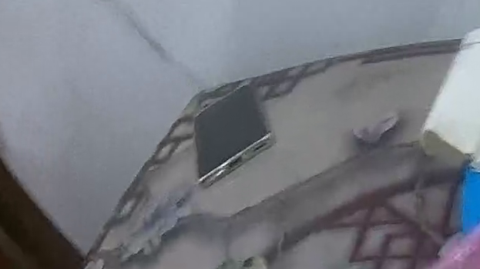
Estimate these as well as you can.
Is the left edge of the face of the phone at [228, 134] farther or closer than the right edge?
Farther.
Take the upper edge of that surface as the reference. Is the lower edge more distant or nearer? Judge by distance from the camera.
Nearer.
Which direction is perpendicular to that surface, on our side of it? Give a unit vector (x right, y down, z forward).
x=-0.49, y=-0.78, z=-0.39
